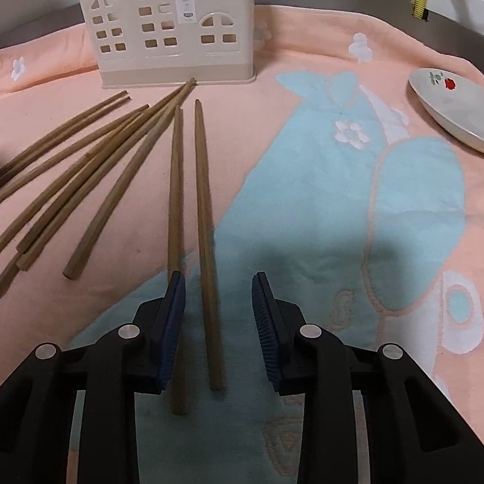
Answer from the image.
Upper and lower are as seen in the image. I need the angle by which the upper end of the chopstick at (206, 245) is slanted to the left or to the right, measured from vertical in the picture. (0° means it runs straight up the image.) 4 degrees left
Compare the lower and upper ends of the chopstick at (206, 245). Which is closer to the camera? Lower
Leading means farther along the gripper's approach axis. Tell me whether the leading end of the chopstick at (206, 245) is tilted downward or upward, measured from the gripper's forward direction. Up
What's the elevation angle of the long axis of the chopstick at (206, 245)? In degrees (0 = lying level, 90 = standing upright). 0 degrees
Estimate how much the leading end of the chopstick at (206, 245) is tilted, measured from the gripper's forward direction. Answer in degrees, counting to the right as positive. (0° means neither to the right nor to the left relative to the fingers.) -5
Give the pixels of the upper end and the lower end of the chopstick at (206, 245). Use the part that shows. (198, 99) and (217, 390)
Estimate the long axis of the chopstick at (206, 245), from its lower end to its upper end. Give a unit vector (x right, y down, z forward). x=-0.13, y=-0.84, z=0.53
